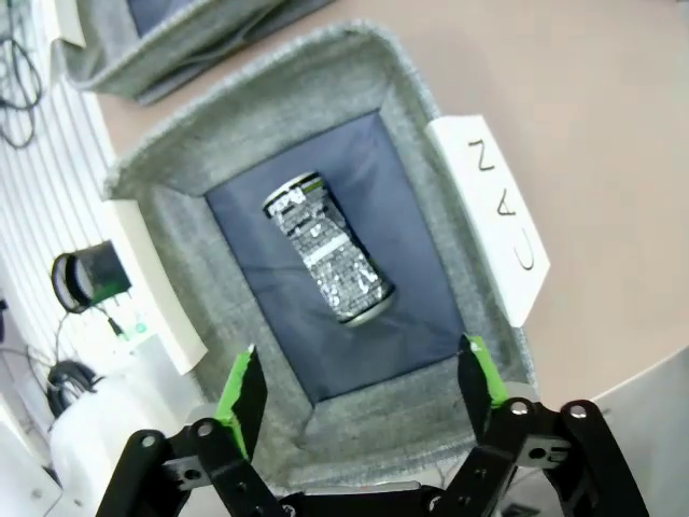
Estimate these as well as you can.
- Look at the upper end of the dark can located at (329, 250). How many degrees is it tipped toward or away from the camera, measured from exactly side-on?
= Toward by 2°.
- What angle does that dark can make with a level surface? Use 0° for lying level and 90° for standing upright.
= 4°.
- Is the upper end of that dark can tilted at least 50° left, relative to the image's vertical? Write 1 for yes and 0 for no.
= 0
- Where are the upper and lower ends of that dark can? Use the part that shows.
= (287, 182) and (372, 318)
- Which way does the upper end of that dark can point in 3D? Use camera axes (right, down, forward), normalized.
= x=-0.53, y=-0.85, z=-0.06
